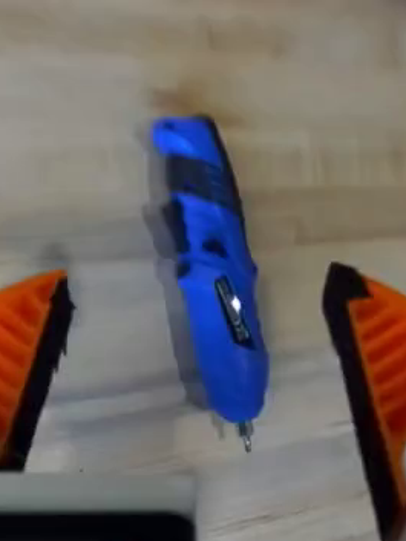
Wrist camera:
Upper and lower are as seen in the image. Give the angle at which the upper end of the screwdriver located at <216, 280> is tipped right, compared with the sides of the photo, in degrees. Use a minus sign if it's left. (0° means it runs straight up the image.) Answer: -10
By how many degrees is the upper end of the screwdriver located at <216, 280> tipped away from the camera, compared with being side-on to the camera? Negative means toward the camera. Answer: 0
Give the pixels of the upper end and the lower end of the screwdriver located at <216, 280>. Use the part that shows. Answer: <187, 113> and <246, 451>
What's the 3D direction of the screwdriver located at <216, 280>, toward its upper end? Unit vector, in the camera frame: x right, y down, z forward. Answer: (-0.17, -0.99, 0.02)
